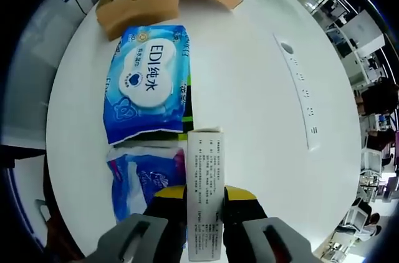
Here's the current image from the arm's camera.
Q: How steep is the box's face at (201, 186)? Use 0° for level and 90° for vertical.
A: 10°
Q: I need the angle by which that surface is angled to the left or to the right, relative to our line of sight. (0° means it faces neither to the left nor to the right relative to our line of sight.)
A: 0°
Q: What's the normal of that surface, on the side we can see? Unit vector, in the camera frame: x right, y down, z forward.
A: x=-0.02, y=-0.23, z=-0.97
